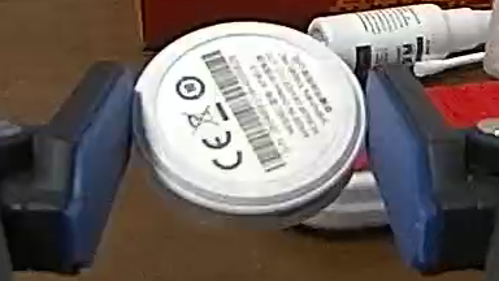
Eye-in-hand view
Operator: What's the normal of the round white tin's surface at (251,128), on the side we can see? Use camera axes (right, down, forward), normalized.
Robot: [0.06, -0.67, -0.74]
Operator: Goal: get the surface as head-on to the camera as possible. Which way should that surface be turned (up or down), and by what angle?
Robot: Turn it 43° down.
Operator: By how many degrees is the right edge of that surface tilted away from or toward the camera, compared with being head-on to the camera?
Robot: 5° away from the camera.
